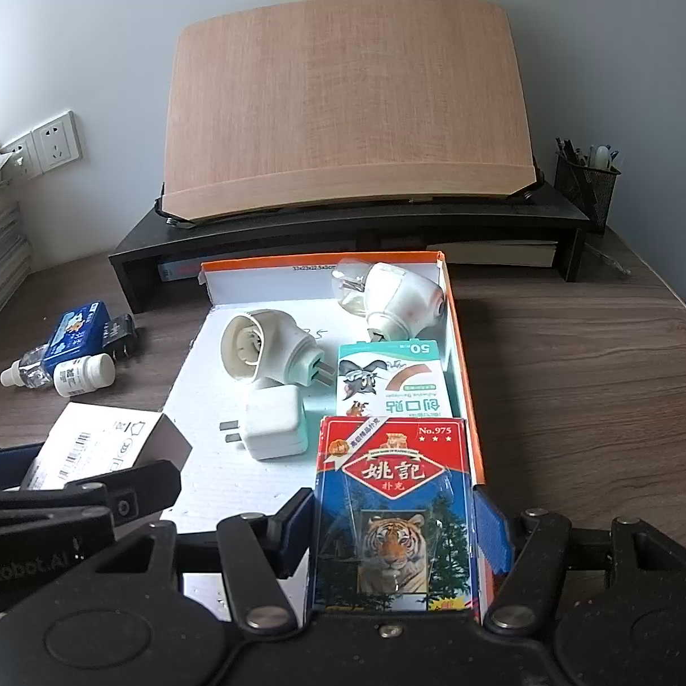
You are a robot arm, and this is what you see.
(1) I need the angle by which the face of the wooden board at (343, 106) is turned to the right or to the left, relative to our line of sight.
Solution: left by 3°
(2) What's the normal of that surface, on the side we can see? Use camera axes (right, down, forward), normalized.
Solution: [-0.05, 0.10, -0.99]
